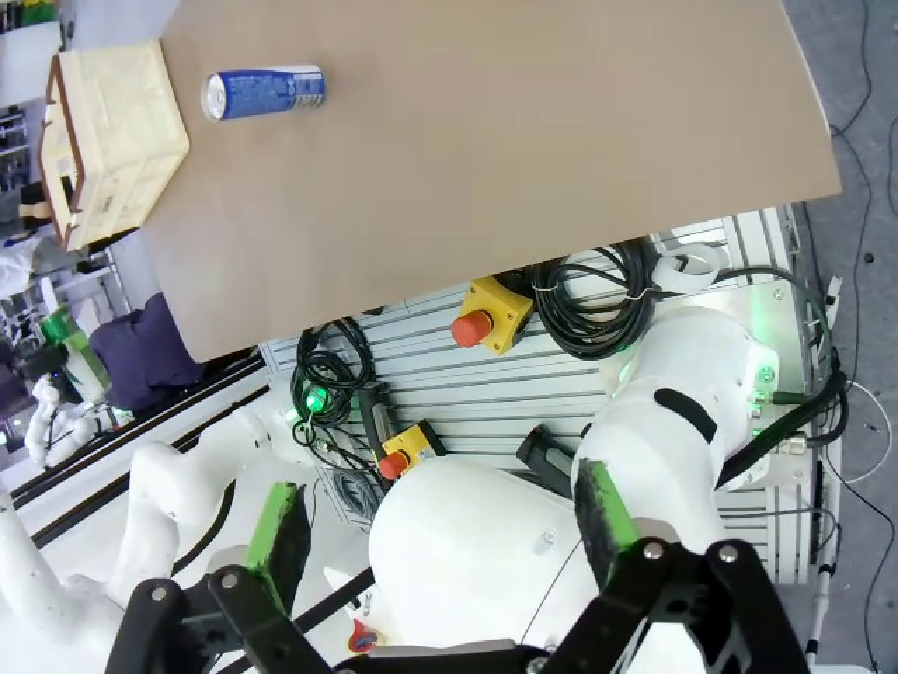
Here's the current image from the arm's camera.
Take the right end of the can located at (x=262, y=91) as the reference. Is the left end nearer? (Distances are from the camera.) Yes.
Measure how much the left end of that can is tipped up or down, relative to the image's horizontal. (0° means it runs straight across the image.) Down by 8 degrees.
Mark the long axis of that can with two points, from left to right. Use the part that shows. (x=201, y=102) and (x=324, y=84)
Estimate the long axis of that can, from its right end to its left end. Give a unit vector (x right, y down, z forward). x=-0.65, y=0.38, z=-0.66
